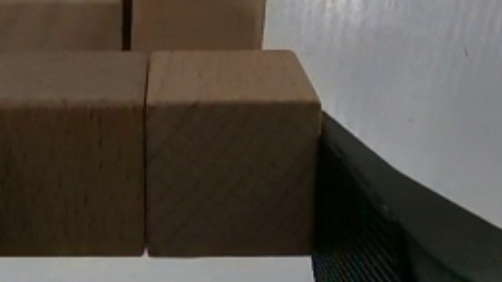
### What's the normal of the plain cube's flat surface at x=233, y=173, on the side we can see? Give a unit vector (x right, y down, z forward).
(0.12, 0.39, -0.91)

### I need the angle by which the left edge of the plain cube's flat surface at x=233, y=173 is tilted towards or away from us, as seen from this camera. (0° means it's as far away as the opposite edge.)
6° towards

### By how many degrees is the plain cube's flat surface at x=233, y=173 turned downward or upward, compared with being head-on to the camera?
25° down

